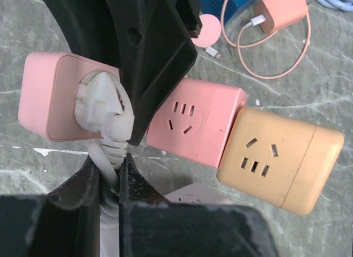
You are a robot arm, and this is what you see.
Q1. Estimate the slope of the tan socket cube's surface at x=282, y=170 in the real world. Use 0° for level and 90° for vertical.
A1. 32°

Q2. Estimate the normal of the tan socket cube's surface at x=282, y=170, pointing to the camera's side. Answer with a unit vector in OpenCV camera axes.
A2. x=-0.34, y=0.05, z=-0.94

